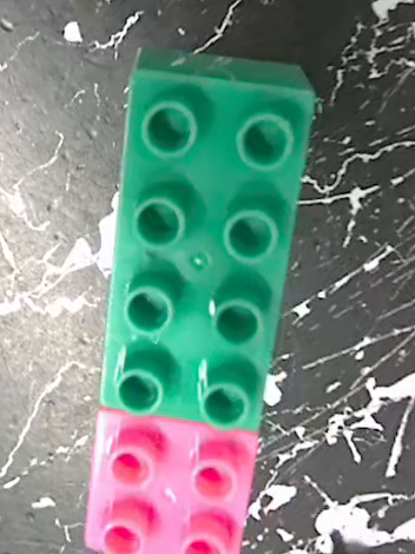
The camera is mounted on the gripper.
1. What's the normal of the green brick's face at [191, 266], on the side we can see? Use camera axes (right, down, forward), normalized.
x=-0.03, y=0.42, z=-0.91
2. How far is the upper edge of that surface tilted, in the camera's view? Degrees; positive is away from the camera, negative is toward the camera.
-24
